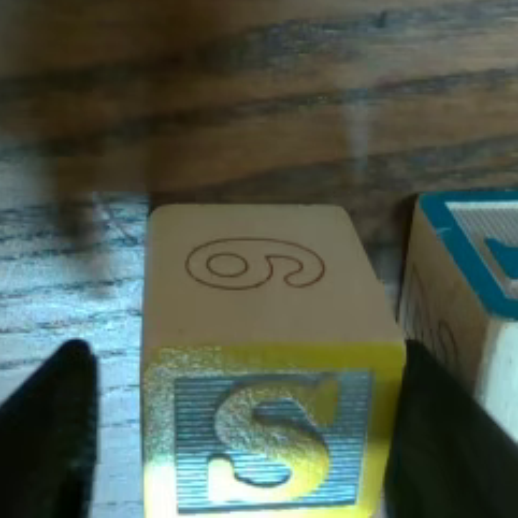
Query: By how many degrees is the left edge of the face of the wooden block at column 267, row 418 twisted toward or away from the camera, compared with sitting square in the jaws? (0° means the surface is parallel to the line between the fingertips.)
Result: 4° toward
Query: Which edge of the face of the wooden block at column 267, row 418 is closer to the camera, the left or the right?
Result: left
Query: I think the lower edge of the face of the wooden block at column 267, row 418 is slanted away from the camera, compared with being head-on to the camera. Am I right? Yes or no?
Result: yes
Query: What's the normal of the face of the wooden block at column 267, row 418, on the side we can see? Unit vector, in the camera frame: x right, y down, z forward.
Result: [0.10, 0.48, -0.87]
